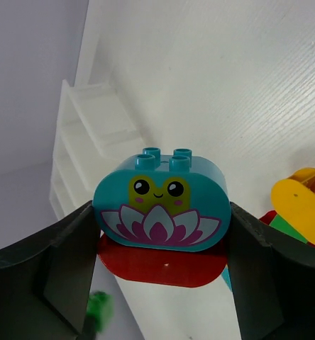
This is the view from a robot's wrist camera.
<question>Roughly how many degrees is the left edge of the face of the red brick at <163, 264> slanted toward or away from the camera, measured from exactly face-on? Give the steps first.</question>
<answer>Normal (right, down, forward): x=-0.17, y=0.16, z=-0.97
Result: away by 10 deg</answer>
